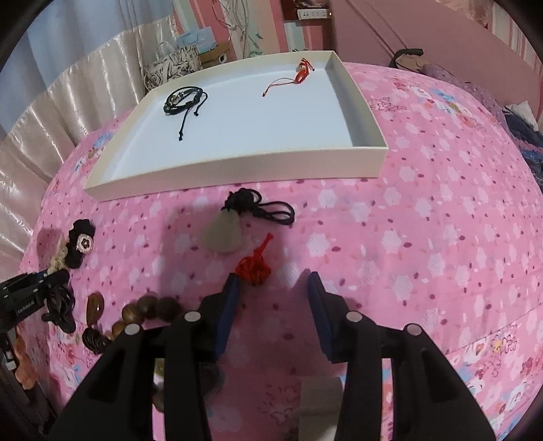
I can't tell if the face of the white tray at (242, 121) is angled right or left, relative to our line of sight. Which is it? left
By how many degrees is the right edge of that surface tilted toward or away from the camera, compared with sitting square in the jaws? toward by 10 deg
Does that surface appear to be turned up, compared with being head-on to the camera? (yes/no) yes
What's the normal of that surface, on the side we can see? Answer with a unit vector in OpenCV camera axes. x=-0.17, y=-0.45, z=-0.88
